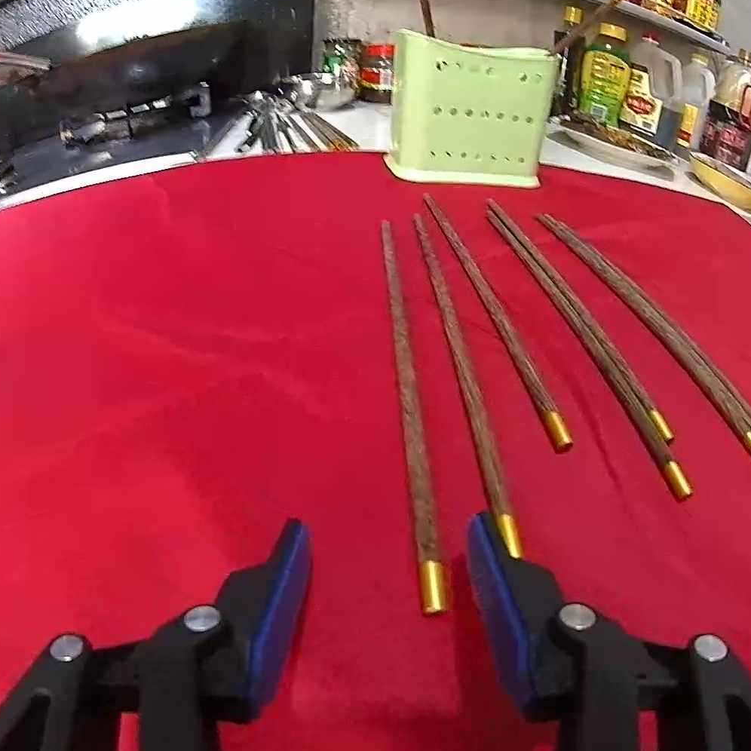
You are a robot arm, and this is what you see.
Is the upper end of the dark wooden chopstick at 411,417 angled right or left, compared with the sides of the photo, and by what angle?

Left by 7 degrees.

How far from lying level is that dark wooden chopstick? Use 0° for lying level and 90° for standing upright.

0 degrees.

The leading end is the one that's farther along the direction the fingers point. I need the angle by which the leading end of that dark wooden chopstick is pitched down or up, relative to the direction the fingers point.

Up by 33 degrees.

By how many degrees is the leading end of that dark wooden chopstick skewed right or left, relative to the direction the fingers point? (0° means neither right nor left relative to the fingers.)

Left by 4 degrees.

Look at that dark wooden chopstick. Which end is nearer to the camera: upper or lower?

Lower.

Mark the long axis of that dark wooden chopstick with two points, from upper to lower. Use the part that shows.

384,221 and 435,614

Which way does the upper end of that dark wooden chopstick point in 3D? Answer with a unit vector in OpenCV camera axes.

x=-0.04, y=-0.68, z=0.73

